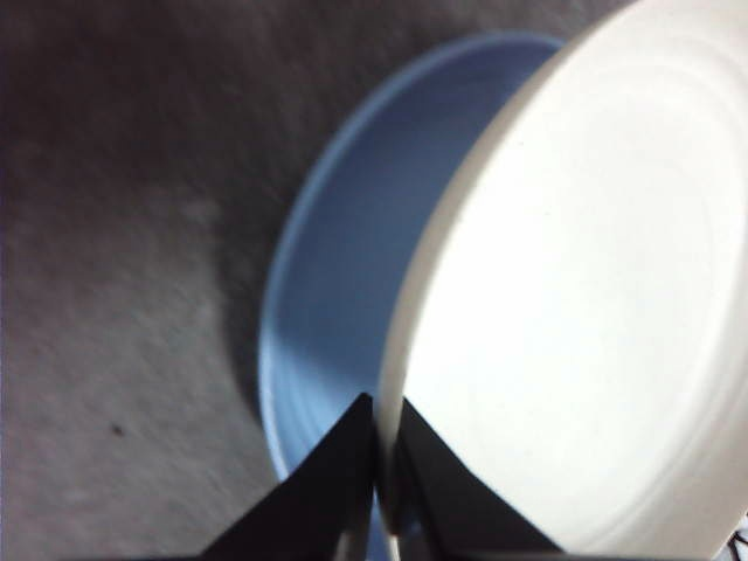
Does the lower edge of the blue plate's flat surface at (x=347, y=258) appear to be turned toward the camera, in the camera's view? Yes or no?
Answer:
no
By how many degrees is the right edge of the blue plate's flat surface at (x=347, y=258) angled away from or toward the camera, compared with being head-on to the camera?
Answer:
30 degrees away
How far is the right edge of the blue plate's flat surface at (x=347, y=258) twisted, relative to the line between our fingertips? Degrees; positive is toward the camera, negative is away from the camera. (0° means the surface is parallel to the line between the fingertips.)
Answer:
-34
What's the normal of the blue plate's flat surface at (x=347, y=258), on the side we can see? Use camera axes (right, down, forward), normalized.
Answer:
[0.54, 0.19, -0.82]
